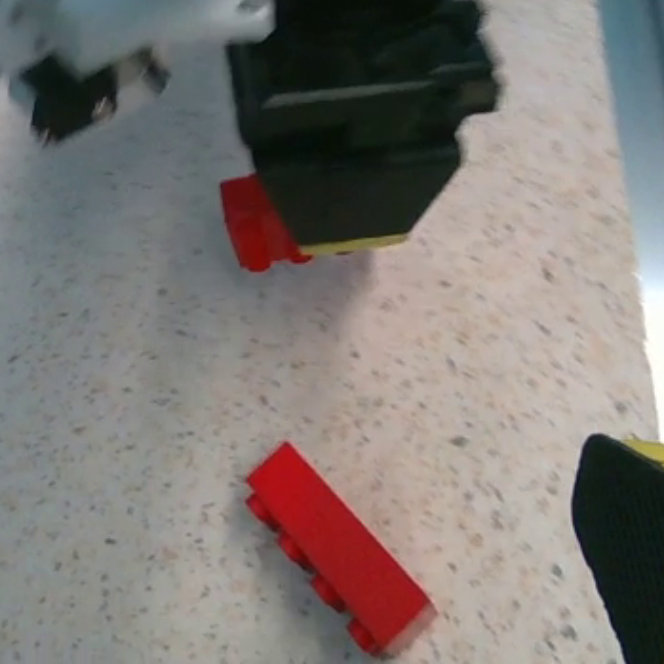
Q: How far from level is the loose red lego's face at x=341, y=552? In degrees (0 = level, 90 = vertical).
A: 1 degree
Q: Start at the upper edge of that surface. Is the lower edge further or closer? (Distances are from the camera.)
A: closer
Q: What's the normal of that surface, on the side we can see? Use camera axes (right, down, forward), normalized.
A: (-0.16, -0.41, -0.90)
